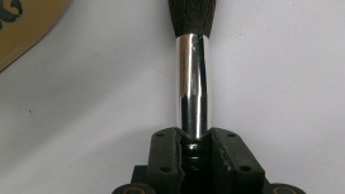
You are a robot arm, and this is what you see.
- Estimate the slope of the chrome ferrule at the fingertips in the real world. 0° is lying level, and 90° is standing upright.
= 4 deg
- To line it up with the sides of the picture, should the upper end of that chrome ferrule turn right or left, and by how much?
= turn it right by 2 deg
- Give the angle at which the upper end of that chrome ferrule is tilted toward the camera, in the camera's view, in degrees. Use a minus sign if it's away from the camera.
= -4
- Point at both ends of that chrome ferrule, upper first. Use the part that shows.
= (191,34) and (194,139)
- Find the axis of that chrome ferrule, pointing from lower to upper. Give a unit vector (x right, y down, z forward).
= (-0.04, -1.00, 0.04)
